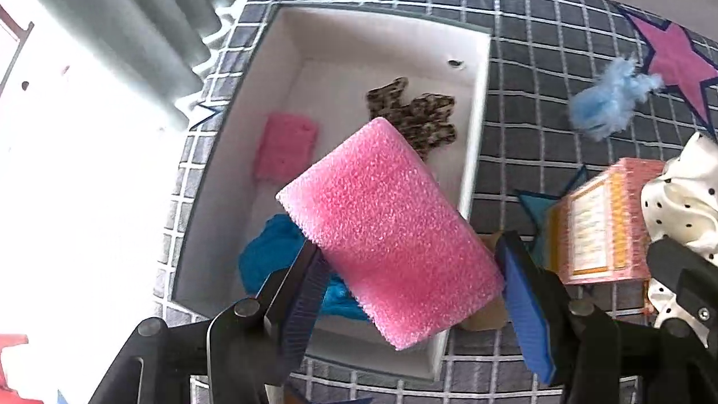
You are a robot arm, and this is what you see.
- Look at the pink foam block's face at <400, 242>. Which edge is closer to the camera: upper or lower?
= Upper.
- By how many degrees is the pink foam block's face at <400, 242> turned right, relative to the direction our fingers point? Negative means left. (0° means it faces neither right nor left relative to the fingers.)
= -1
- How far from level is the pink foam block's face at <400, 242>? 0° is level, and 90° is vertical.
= 18°.
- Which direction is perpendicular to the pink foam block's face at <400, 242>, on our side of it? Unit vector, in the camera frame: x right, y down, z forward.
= [-0.17, 0.11, -0.98]
